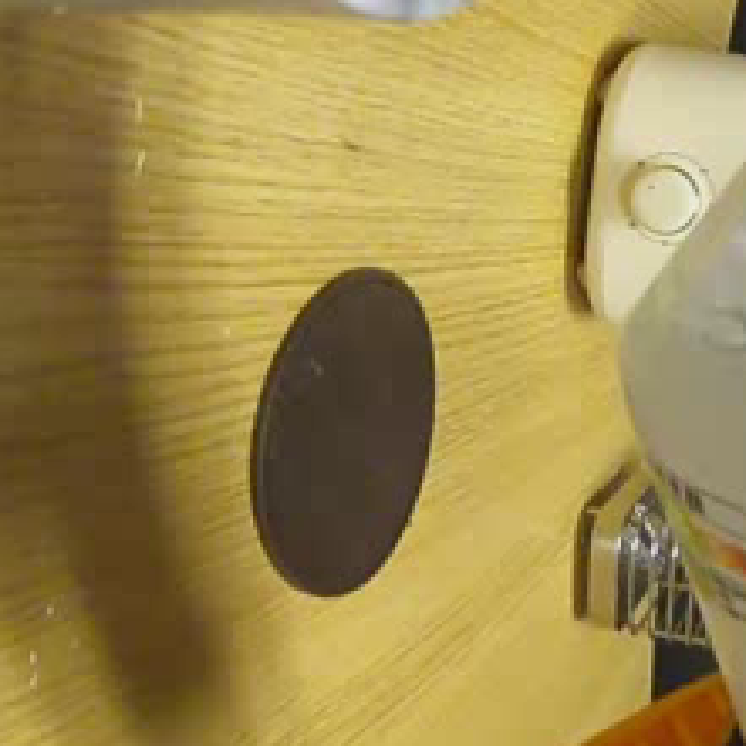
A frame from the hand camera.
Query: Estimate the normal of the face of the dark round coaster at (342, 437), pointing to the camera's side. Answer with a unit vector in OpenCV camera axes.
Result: [0.86, 0.12, -0.50]
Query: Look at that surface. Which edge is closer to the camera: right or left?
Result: left
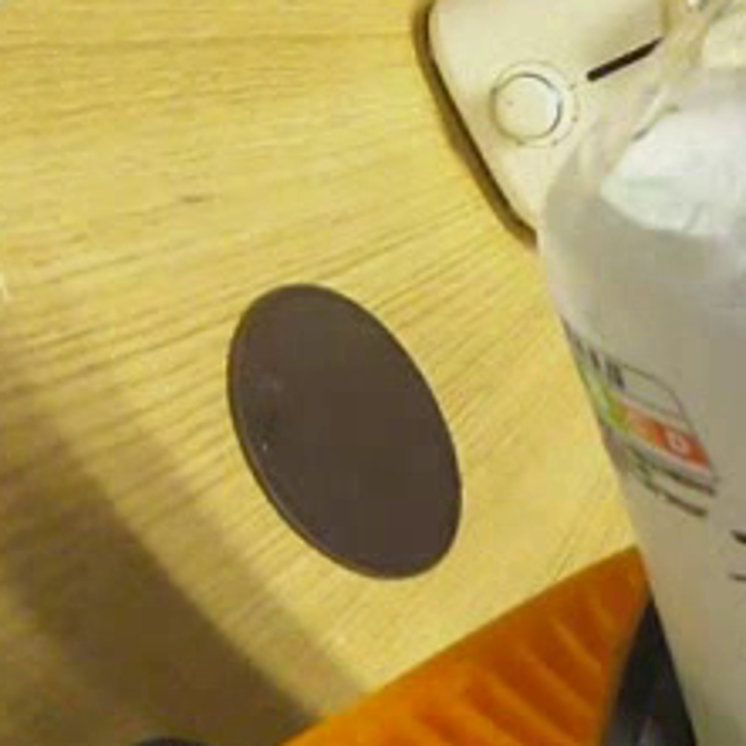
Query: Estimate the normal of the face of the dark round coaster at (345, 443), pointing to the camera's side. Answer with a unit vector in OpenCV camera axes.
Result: [0.70, -0.36, -0.62]
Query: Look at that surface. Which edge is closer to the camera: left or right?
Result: left
